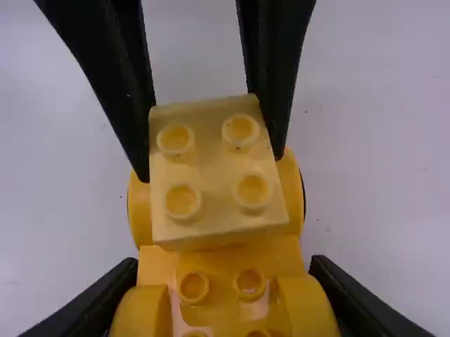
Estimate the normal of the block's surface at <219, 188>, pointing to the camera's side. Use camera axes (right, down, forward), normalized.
(0.00, -0.25, -0.97)

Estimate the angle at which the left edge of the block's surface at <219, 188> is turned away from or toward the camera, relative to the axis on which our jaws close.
toward the camera by 1 degree

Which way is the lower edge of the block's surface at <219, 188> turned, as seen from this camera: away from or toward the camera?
toward the camera

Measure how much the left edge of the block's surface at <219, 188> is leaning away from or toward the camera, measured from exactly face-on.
away from the camera by 1 degree

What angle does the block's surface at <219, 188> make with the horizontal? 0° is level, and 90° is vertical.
18 degrees

